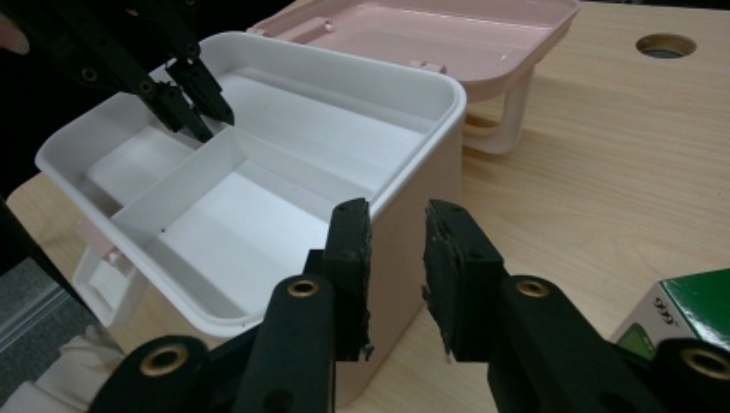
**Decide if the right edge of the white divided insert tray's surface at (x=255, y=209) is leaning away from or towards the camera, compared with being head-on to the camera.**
Towards the camera.

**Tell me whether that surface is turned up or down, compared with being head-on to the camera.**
Up.

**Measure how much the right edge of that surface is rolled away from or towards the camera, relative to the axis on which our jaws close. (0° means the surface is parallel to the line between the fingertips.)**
11° towards the camera.

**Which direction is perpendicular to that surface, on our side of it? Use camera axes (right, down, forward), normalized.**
[-0.19, -0.62, -0.76]

